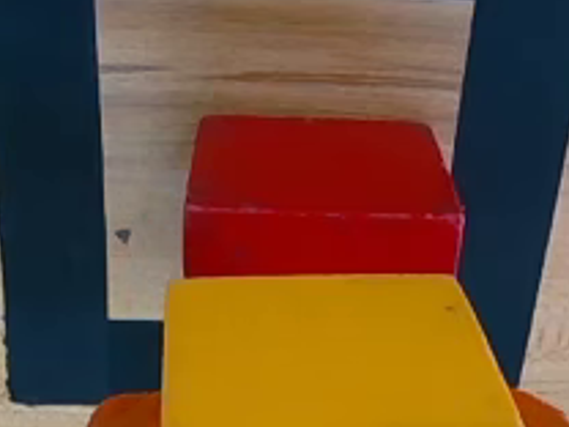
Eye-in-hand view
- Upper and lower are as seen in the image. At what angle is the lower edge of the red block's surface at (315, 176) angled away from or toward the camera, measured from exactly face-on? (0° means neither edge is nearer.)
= toward by 68°
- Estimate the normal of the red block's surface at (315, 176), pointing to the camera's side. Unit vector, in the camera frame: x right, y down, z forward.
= (0.04, -0.91, -0.41)
